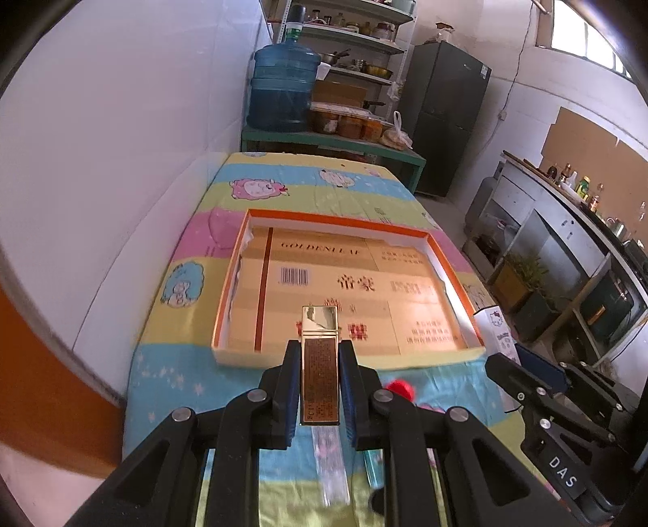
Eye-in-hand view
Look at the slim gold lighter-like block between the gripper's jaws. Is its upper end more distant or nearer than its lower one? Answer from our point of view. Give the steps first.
Ends: upper (321, 305); lower (320, 426)
Axis, lower to upper (right, down, forward): (0.00, -0.81, 0.59)
Result: more distant
